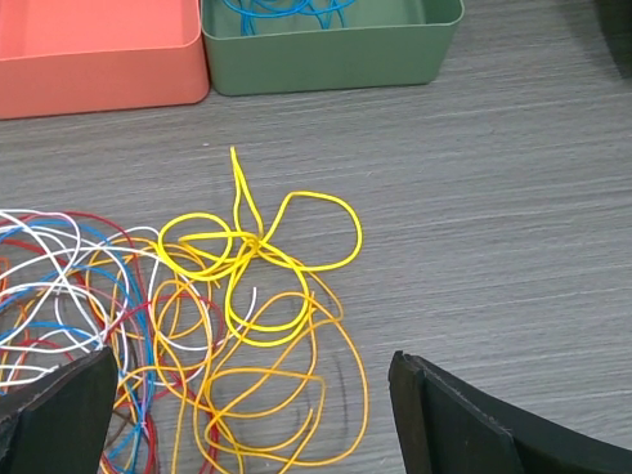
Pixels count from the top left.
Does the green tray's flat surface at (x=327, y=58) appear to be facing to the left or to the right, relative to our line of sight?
To the right
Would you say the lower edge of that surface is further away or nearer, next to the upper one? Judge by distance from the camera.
Further away
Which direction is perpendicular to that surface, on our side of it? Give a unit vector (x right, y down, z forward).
x=0.10, y=0.91, z=-0.40
